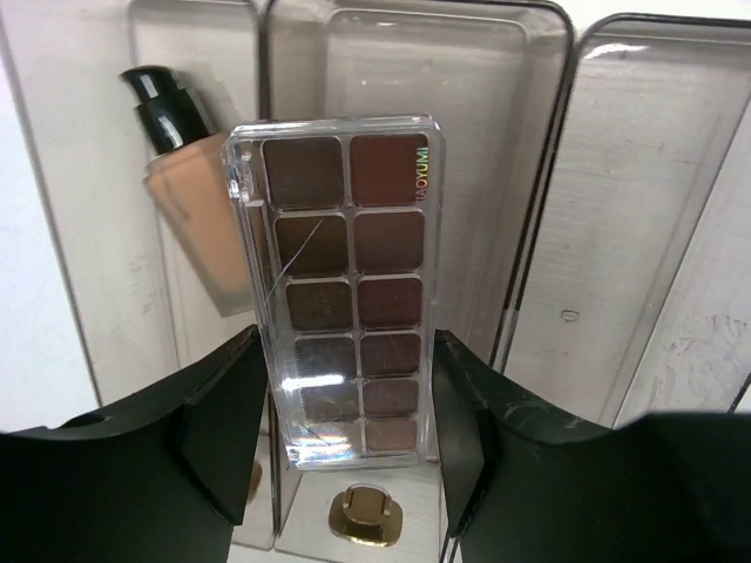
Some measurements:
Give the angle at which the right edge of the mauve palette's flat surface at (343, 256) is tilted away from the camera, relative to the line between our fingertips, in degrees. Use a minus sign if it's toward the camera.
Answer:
2
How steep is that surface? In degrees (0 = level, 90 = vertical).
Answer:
13 degrees
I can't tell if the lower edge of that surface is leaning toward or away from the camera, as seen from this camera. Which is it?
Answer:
Away
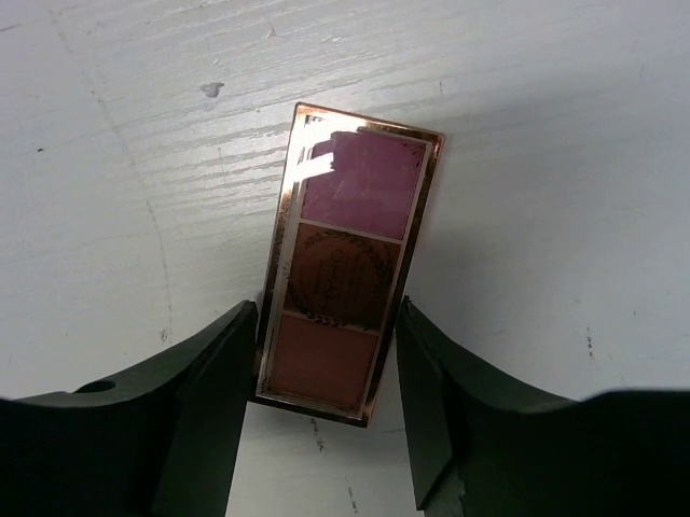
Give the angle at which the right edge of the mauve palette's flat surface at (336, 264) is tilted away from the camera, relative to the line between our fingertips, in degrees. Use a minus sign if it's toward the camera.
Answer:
-3
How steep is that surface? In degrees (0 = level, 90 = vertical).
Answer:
1 degree
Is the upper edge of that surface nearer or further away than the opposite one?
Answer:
Nearer
